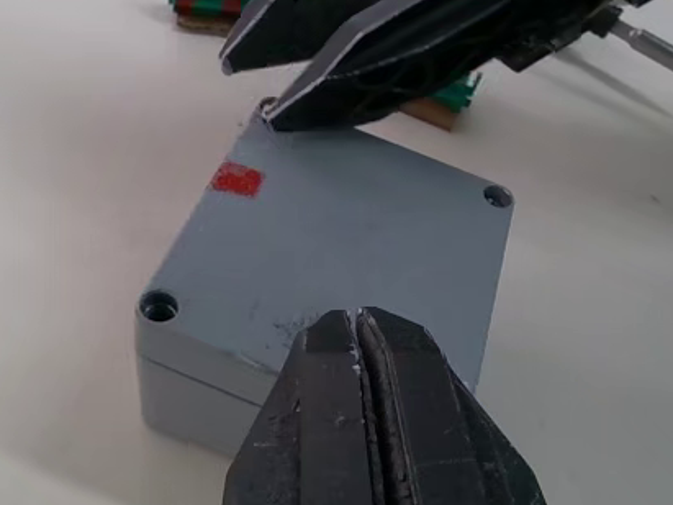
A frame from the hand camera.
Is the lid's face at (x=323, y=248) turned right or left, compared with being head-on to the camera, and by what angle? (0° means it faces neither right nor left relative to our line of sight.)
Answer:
Right by 14 degrees.
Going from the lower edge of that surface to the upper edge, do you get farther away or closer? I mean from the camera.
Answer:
Farther away.
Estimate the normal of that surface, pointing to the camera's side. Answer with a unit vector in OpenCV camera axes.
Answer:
x=0.22, y=-0.54, z=-0.81
